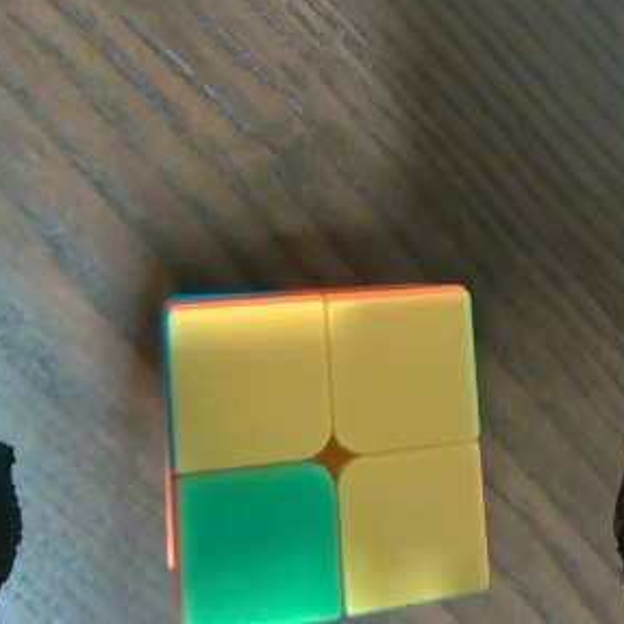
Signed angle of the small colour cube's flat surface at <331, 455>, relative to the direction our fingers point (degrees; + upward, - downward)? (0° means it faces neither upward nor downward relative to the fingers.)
30

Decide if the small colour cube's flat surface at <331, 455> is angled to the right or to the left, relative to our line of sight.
Right

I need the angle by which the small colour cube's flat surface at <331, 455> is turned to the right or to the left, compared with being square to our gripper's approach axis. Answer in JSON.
{"direction": "right", "degrees": 13}

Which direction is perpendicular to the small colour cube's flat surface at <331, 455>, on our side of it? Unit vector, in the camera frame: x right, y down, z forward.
[0.21, 0.04, -0.98]

